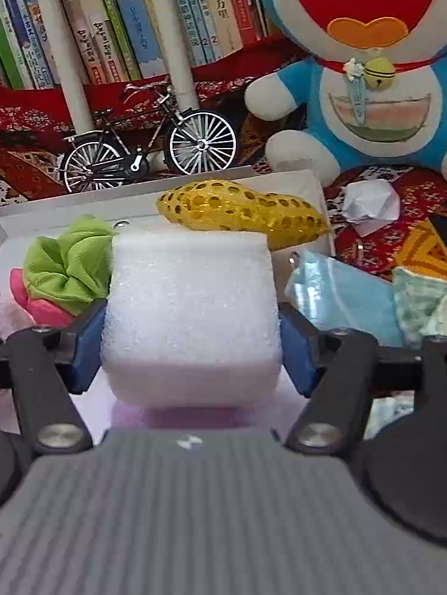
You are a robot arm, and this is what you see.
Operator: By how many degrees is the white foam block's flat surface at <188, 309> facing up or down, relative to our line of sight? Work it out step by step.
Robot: Normal (right, down, forward): [0.00, -0.58, -0.82]
Result: Up by 34°.
